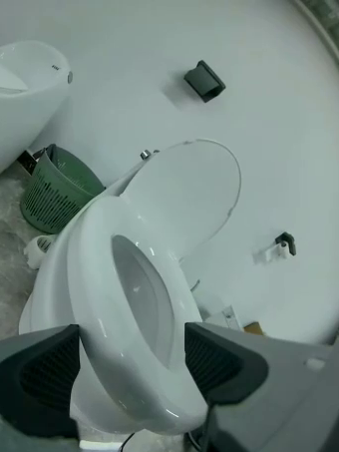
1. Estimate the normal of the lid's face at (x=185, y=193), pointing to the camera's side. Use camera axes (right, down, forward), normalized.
(0.32, 0.20, -0.93)
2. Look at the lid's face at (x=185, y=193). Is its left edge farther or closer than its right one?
closer
